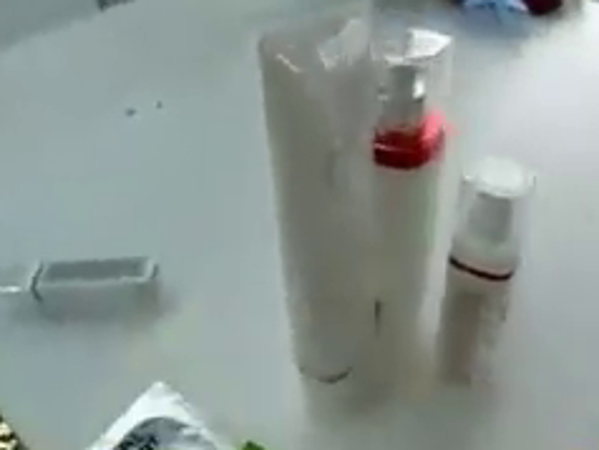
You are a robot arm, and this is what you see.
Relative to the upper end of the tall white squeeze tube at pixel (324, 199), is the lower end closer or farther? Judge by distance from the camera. farther
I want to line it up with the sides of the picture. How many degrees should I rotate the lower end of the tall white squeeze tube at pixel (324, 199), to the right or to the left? turn it 2° left
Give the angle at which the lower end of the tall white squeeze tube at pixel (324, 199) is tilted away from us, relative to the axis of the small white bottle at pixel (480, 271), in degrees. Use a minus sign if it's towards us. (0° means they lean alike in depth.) 4
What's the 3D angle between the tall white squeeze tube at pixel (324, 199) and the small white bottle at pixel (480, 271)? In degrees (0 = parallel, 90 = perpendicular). 5°
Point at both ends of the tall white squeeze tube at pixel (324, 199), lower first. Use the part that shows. (332, 381) and (320, 17)
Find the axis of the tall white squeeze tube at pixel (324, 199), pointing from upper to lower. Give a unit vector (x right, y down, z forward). x=0.06, y=0.81, z=0.58
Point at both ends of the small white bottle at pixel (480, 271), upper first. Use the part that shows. (502, 159) and (455, 381)
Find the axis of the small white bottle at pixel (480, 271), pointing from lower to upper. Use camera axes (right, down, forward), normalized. x=-0.01, y=-0.86, z=-0.52
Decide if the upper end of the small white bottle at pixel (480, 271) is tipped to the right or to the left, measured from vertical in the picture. right
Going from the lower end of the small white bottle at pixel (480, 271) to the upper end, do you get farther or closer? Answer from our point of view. closer
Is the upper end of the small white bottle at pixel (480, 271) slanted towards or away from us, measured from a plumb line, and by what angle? 6° away
